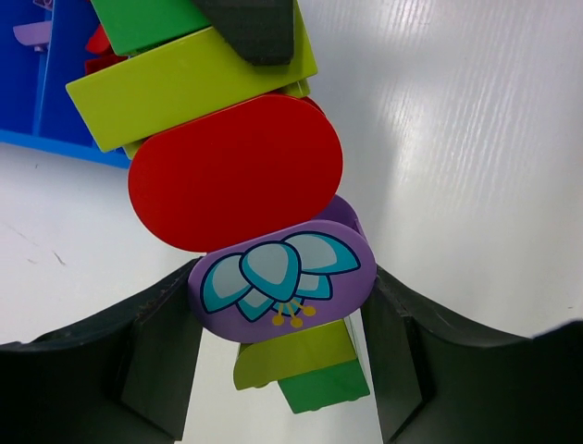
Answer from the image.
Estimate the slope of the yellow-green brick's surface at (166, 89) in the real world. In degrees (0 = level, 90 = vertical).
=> 29 degrees
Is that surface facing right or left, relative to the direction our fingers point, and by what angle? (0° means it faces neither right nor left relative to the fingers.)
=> 2 degrees right
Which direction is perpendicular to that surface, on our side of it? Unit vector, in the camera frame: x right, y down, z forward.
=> [0.02, 0.43, -0.90]
